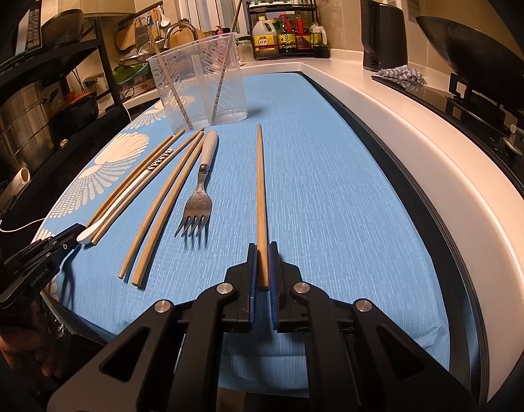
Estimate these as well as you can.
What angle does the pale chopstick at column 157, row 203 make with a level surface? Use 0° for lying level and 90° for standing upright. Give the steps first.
Ends: upper column 202, row 132; lower column 121, row 279
Axis, lower to upper (right, down, forward): x=0.05, y=-0.70, z=0.71
Up: x=-0.12, y=-0.70, z=-0.71
Result: 1°.

